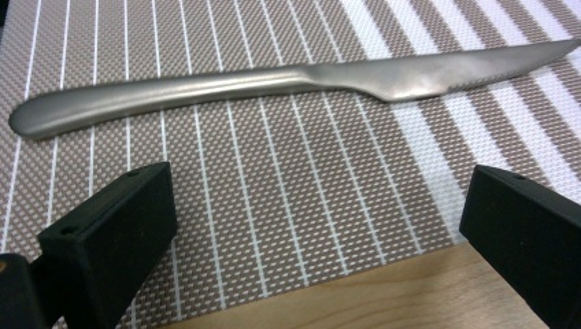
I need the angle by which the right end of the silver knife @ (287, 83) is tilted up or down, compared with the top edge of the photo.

Up by 5 deg.

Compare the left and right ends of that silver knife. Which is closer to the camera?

Left.

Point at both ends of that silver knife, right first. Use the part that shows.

(577, 59) and (3, 108)

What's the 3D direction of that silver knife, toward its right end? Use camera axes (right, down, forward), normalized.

(0.99, -0.11, 0.09)

